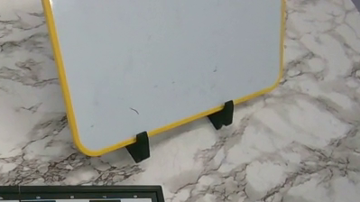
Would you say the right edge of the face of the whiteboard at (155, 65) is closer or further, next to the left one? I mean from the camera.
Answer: further
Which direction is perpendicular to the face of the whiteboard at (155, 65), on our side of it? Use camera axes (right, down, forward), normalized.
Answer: x=0.71, y=0.01, z=-0.70
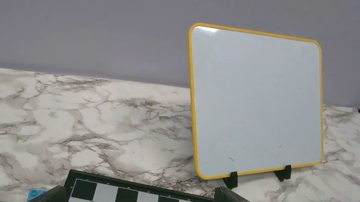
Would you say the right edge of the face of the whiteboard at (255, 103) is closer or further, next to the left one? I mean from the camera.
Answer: further
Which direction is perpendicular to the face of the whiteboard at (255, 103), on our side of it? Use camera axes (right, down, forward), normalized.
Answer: x=0.48, y=-0.15, z=-0.86
